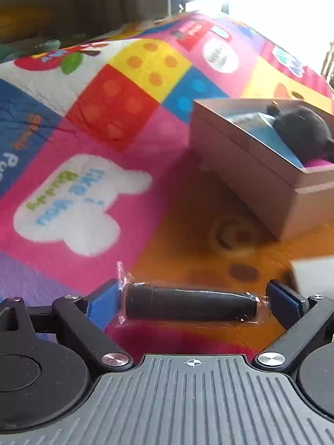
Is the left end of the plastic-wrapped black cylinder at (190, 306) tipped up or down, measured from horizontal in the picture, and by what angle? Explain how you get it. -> Ends: left (124, 302); right (257, 307)
Result: 2° up
